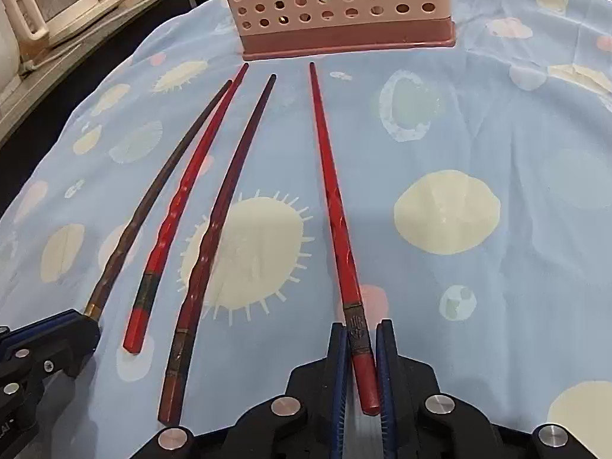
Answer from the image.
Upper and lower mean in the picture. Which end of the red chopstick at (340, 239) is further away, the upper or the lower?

upper

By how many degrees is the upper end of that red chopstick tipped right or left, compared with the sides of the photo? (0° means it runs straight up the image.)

10 degrees left

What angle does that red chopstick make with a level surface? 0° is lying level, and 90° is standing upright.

1 degree

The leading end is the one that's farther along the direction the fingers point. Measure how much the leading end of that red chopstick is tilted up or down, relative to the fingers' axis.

38 degrees up

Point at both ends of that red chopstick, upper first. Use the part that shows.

(311, 63) and (373, 416)

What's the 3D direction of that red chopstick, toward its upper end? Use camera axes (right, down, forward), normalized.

x=-0.08, y=-0.76, z=0.64

